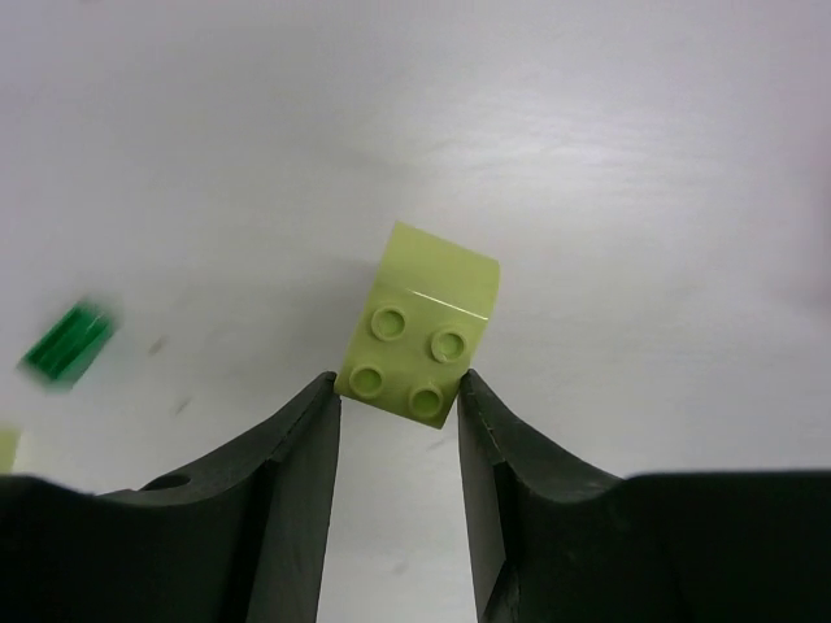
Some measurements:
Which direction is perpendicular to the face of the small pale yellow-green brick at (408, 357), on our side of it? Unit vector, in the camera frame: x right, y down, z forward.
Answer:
[0.05, 0.15, -0.99]
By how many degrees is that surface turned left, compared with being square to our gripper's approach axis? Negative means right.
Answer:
-5
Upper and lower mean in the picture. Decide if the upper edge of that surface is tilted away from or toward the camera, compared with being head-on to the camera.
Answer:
Toward.
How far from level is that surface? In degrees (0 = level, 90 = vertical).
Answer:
2°.
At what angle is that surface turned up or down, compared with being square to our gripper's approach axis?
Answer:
41° up.
